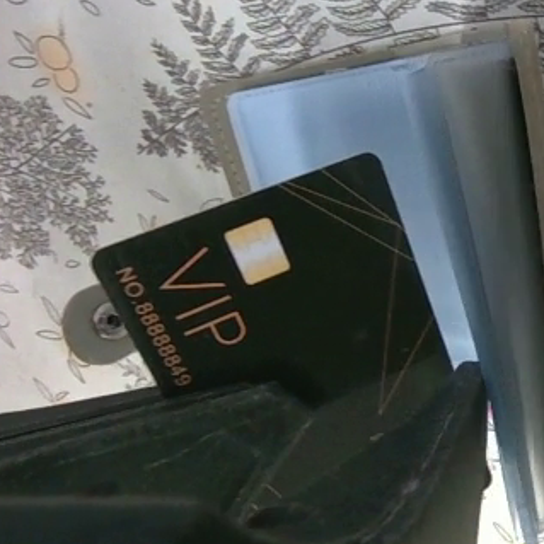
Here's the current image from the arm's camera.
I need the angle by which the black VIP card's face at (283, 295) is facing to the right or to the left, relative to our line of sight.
Right by 7°.
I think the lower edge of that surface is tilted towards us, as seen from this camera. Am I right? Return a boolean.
False
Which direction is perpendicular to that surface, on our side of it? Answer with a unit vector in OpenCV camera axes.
[0.11, 0.26, -0.96]
